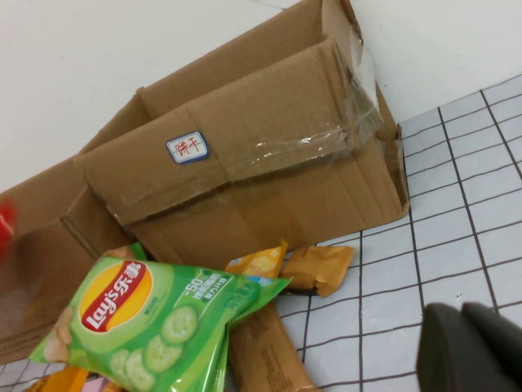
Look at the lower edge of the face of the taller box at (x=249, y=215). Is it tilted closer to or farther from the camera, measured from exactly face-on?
Farther
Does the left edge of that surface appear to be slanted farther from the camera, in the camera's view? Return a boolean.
True
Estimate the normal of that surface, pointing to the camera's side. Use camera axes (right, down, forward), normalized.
[-0.11, 0.66, -0.74]
